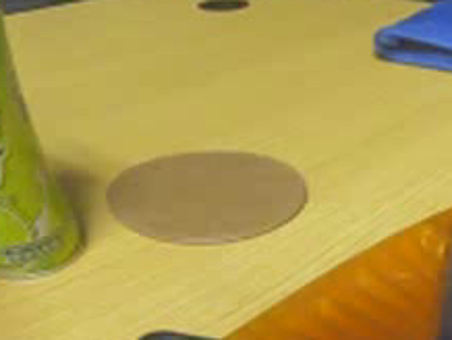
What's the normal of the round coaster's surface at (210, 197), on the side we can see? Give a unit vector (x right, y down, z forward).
(-0.15, -0.85, -0.50)
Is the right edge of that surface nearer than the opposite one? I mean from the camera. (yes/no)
Yes.
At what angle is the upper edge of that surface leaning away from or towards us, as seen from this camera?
57° away.
